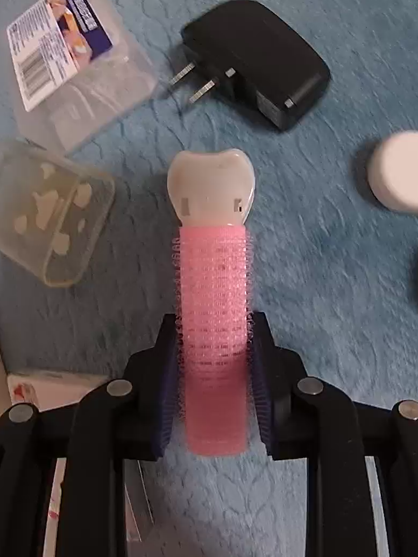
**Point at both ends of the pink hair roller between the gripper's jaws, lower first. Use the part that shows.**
<214, 455> and <212, 149>

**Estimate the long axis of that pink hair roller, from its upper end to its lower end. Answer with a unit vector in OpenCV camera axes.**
x=0.01, y=1.00, z=0.07

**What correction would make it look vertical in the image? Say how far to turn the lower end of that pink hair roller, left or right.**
0°

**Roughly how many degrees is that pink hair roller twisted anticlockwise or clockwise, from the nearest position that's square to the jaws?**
1° anticlockwise

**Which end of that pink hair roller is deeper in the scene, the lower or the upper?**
lower

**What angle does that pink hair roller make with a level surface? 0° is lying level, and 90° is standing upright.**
2°

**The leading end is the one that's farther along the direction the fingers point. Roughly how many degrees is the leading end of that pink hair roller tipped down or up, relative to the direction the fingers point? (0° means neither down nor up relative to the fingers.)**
72° up

